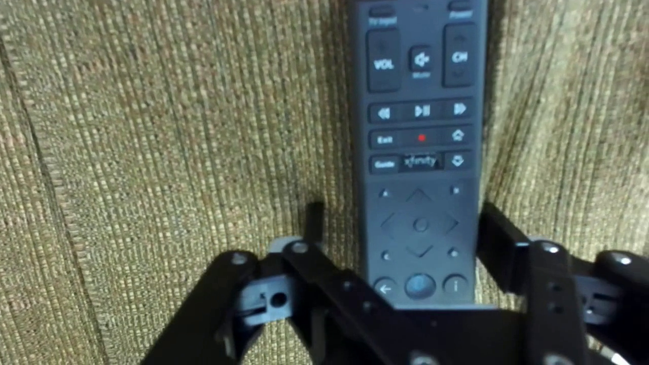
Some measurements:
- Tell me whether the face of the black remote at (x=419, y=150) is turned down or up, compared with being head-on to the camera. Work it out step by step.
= Normal (right, down, forward): (-0.04, 0.27, -0.96)
Result: down
